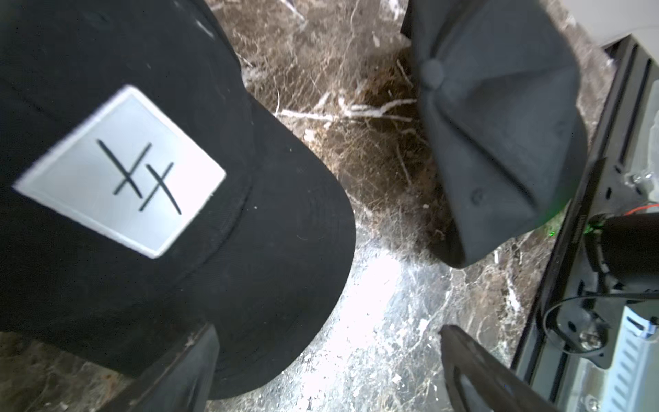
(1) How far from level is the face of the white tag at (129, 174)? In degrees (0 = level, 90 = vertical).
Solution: 40 degrees
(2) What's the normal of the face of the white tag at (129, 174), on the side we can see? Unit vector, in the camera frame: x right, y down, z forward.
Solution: x=0.72, y=0.24, z=-0.65
